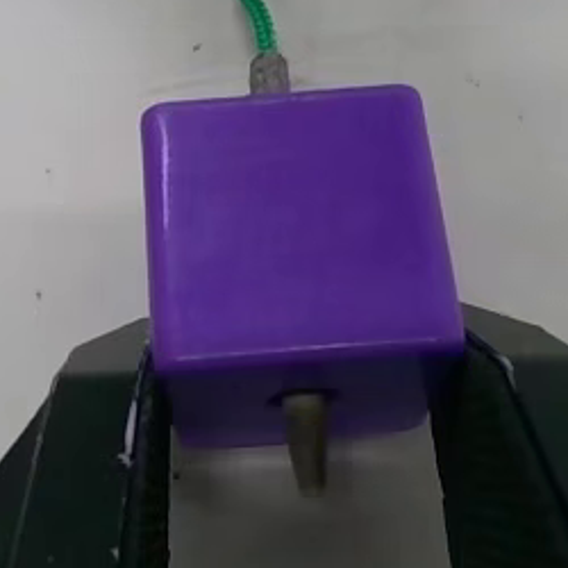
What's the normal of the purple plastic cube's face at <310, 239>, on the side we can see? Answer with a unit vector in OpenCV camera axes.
(0.02, -0.42, -0.91)
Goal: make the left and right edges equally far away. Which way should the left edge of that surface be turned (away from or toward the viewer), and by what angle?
Turn it 3° away from the viewer
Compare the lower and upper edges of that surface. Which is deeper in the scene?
The upper edge
